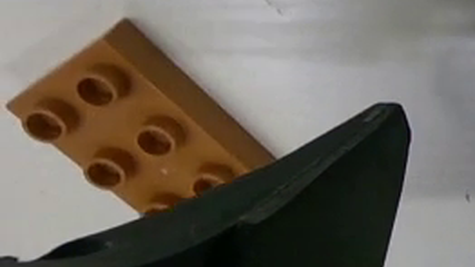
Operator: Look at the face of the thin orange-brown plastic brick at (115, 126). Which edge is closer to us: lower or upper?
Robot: upper
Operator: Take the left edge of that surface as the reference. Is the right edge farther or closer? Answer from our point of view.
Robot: closer
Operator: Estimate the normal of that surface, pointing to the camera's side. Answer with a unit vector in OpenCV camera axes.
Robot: x=-0.30, y=0.53, z=-0.79
